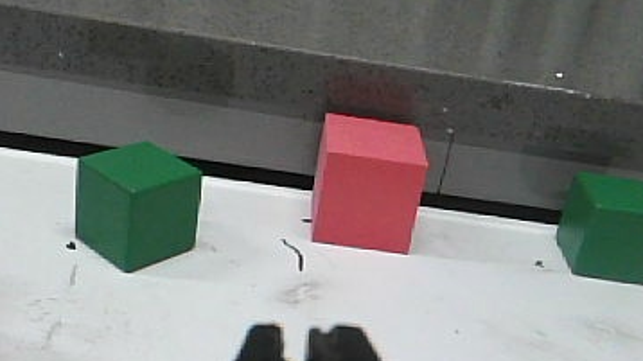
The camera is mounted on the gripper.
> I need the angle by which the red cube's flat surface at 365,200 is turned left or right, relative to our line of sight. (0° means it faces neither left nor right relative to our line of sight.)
3° right
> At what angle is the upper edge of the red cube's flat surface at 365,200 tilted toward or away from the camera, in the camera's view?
28° toward
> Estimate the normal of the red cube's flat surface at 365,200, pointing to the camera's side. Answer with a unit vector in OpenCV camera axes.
[0.00, 0.44, -0.90]
